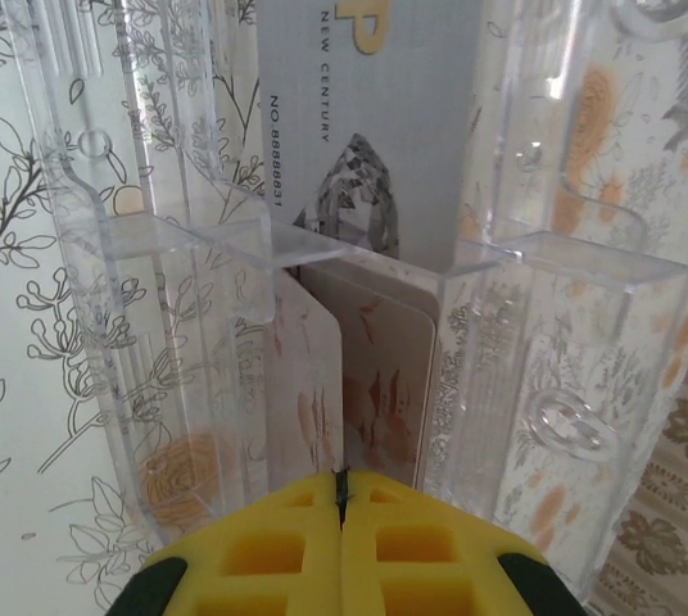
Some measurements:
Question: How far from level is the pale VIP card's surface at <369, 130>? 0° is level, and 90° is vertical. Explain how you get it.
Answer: Normal (right, down, forward): (-0.73, 0.28, -0.62)
Up: (0.57, 0.37, -0.74)
Result: 81°.

